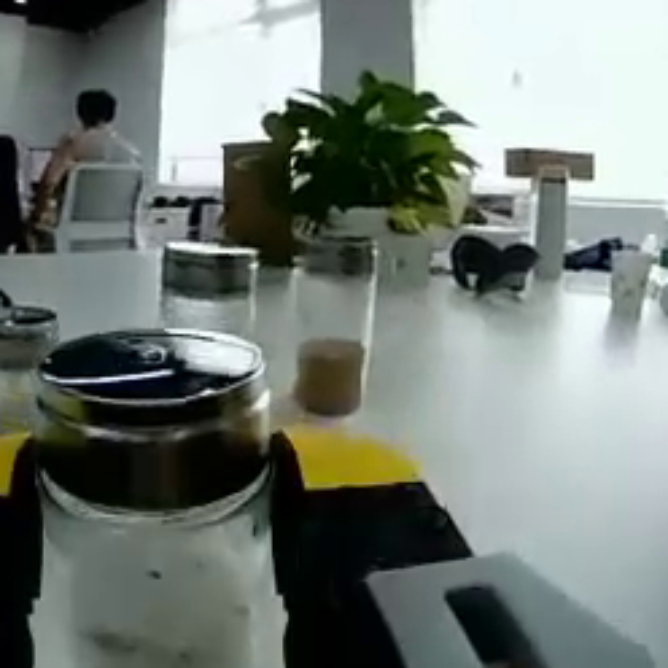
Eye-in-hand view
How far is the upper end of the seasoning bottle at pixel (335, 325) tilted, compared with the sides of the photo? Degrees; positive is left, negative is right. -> -5
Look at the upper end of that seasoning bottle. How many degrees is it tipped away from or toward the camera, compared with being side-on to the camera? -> 15° toward.
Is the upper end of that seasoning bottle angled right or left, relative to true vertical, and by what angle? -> 1° left.
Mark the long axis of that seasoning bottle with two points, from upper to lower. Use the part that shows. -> (341, 236) and (326, 415)
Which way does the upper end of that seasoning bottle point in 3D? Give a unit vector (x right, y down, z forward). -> x=0.07, y=-0.96, z=-0.27
